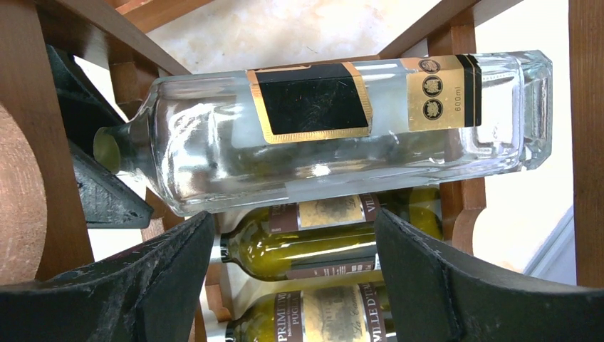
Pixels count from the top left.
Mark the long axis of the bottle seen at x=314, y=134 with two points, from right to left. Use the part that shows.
x=551, y=106 and x=95, y=161
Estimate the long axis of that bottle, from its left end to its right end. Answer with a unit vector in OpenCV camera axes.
x=0.99, y=-0.13, z=0.06
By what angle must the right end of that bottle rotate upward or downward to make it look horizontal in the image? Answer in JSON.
{"turn": "down", "degrees": 7}
